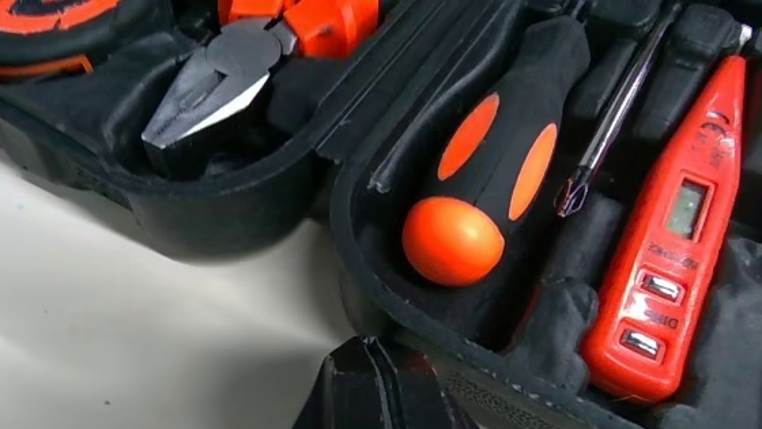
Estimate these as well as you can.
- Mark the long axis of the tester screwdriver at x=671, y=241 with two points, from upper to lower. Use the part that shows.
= x=737, y=55 and x=616, y=397
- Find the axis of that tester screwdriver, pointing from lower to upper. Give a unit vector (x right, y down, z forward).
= (0.45, -0.68, 0.57)
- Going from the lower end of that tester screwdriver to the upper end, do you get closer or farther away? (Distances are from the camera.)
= farther away
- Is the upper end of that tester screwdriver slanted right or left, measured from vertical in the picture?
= right
